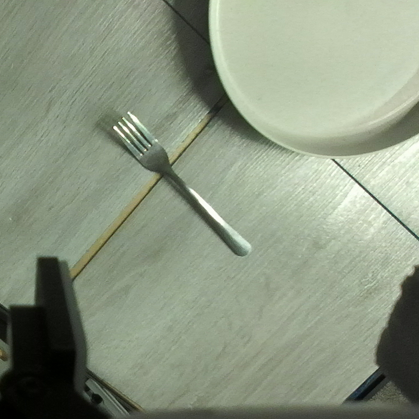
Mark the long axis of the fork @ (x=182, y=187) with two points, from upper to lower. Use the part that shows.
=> (x=118, y=121) and (x=247, y=254)
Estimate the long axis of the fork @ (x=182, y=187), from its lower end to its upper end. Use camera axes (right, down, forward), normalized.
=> (-0.63, -0.69, -0.36)
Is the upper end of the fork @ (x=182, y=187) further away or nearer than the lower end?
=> nearer
